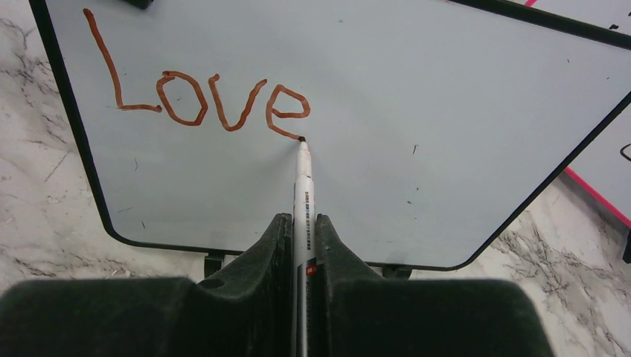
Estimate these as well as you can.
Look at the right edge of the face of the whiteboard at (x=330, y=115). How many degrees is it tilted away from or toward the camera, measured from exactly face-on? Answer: away by 6 deg
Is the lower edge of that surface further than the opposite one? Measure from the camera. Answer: yes
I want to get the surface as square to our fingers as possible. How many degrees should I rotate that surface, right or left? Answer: turn it left by 3 deg
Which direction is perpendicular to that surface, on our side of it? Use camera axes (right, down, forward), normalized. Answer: x=0.05, y=0.67, z=-0.74
